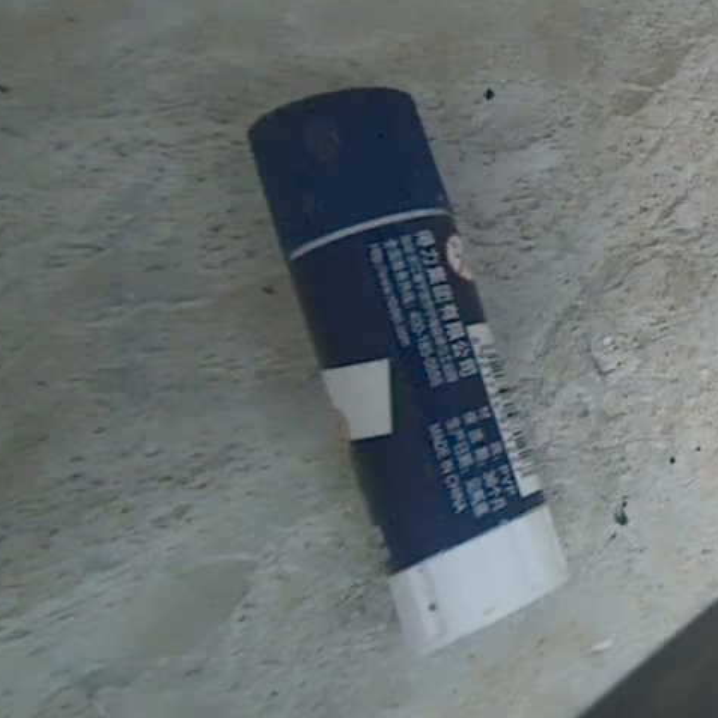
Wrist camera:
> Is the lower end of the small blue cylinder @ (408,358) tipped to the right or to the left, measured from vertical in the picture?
right
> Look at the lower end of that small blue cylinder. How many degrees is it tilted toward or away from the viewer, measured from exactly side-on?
toward by 7 degrees
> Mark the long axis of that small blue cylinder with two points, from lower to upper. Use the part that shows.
(485,624) and (333,92)
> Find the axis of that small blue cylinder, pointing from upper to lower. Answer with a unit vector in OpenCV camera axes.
[0.28, 0.95, -0.13]
